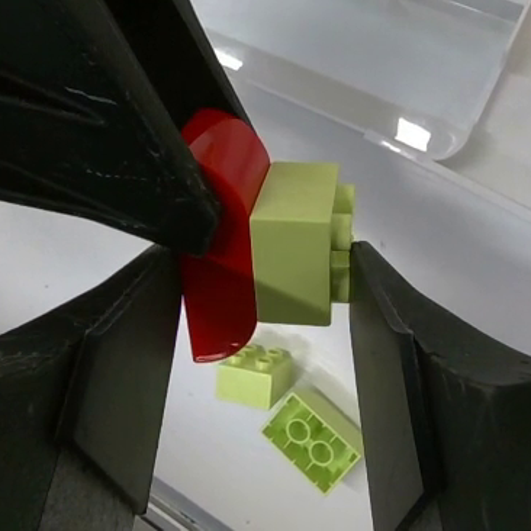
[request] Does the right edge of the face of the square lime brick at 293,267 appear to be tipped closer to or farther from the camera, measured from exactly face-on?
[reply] Closer to the camera.
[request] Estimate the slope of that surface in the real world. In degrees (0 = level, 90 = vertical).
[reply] 24°.
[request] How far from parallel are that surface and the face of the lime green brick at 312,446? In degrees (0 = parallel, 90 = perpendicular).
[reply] 27°.
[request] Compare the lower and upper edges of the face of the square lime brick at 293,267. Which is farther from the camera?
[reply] The lower edge.
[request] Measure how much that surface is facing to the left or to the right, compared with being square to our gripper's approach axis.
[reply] To the left by 10°.
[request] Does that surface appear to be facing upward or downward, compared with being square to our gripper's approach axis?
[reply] Upward.
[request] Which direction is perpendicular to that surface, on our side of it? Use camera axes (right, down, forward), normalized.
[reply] (-0.19, 0.53, -0.83)
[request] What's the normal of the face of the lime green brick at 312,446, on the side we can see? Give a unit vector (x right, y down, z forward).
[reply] (-0.36, 0.10, -0.93)
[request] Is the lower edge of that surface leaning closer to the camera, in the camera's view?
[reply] Nope.
